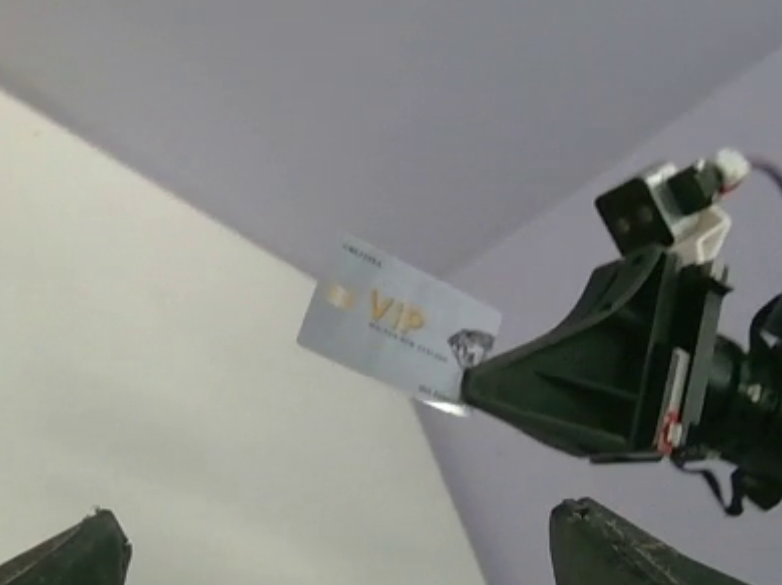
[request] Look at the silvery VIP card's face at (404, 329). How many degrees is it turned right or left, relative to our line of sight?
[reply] 30° right
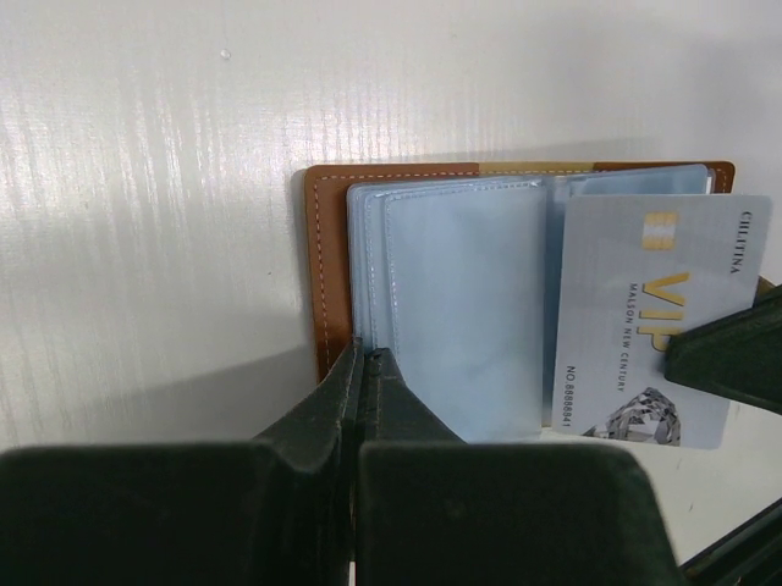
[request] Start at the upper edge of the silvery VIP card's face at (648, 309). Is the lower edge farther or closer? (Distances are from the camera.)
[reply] farther
